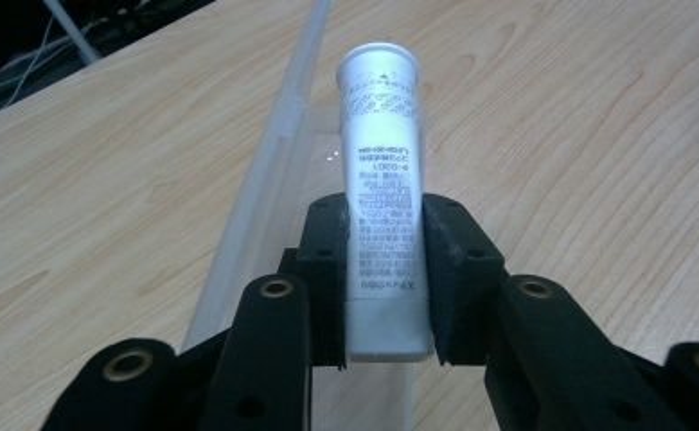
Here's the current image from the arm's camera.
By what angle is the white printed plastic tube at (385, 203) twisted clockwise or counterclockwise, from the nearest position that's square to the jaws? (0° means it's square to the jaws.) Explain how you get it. Ends: upper (377, 43); lower (392, 360)
Axis, lower to upper (right, down, forward): x=-0.01, y=-0.94, z=0.35
Fingers: x=-0.01, y=-0.30, z=0.95
Result: CCW by 1 degree.
